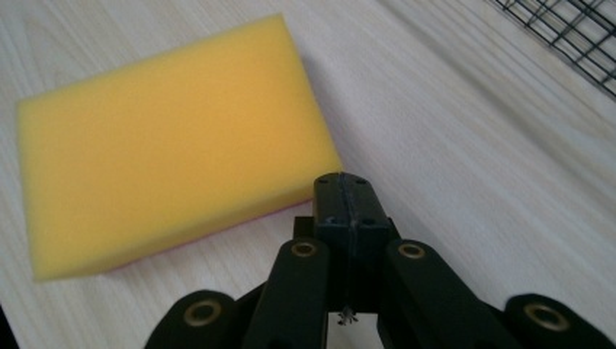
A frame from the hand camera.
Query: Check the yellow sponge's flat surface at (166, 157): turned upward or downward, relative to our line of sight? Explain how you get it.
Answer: Normal (right, down, forward): (-0.08, -0.26, -0.96)
Result: up
